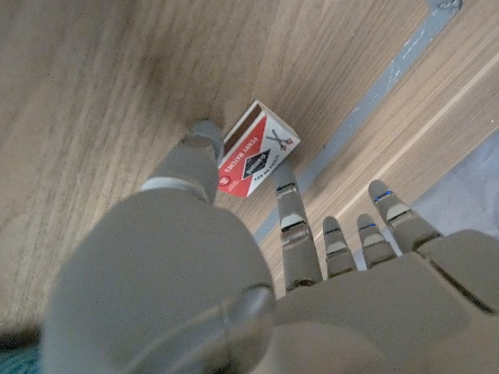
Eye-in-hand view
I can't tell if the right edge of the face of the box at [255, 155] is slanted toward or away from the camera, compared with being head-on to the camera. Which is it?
Away
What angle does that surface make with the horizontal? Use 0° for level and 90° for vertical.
2°
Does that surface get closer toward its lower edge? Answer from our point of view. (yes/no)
No
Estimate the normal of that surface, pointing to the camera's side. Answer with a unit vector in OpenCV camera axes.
x=0.34, y=0.69, z=-0.64
